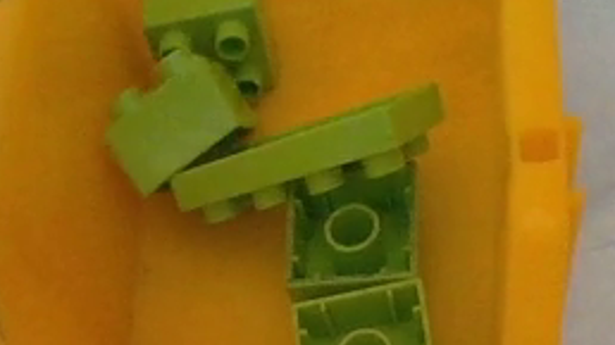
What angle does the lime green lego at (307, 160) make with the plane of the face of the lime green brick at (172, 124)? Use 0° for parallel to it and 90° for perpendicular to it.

15°.

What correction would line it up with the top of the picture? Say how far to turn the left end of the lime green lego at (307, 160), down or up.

Turn it up by 18°.

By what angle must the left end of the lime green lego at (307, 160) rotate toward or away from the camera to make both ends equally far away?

Turn it toward the camera by 15°.

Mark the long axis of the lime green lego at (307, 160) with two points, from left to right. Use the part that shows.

(177, 203) and (445, 115)

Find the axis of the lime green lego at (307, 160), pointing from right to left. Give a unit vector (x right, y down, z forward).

[-0.93, 0.27, 0.25]

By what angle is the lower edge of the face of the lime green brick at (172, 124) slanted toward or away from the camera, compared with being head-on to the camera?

Toward by 31°.

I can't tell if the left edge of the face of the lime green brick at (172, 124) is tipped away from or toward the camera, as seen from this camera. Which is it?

Away.

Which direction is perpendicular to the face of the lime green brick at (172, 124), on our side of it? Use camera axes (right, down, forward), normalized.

[-0.10, -0.47, -0.87]

